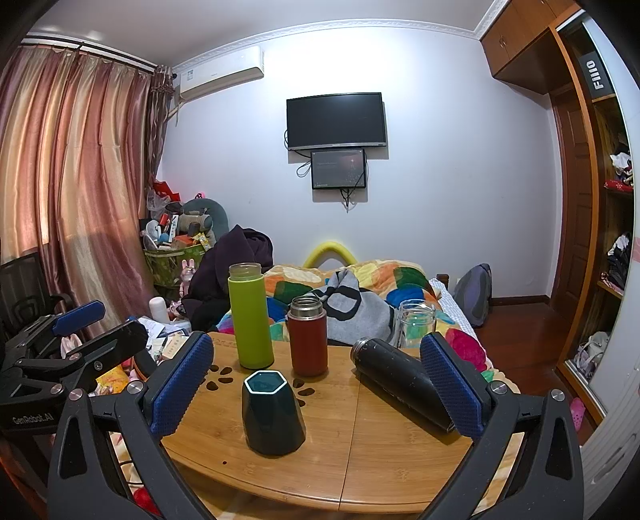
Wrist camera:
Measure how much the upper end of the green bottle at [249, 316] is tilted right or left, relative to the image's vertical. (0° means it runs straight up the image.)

Left by 7°.

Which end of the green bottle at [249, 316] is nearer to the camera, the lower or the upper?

The upper end.

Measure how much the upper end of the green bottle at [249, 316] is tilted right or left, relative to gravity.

Left by 1°.

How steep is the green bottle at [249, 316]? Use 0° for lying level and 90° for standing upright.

89°.

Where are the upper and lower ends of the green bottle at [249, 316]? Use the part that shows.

[243, 263] and [257, 369]

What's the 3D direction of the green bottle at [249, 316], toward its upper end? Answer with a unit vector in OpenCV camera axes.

[-0.03, -0.99, -0.17]

